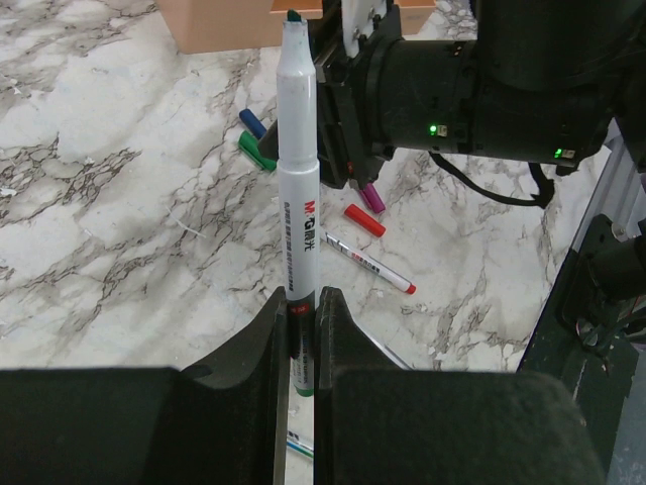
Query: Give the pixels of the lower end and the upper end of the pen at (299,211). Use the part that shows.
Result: (304,395) and (293,10)
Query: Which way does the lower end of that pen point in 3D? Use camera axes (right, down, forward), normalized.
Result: (-0.01, 0.80, 0.60)
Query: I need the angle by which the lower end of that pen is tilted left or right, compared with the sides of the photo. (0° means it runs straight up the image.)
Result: Right by 2°
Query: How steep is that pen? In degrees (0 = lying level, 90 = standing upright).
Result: 55°
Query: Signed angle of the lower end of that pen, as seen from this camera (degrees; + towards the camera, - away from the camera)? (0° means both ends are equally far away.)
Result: -40
